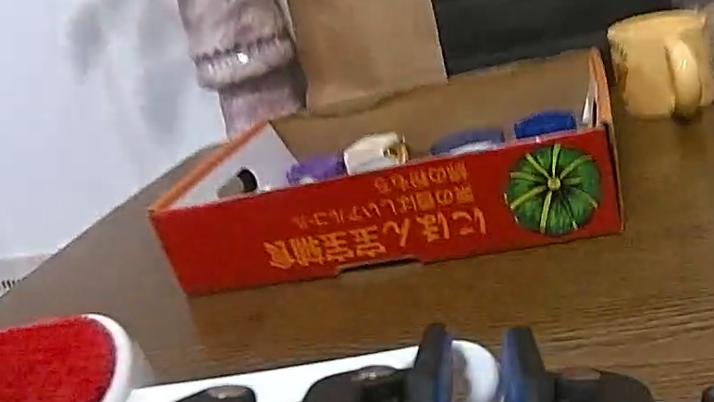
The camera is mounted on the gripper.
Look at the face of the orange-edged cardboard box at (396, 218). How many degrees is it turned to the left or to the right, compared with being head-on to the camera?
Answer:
left by 14°
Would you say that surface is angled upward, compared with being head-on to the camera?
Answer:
no
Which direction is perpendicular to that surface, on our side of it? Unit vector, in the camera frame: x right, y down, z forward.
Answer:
x=-0.26, y=0.44, z=-0.86
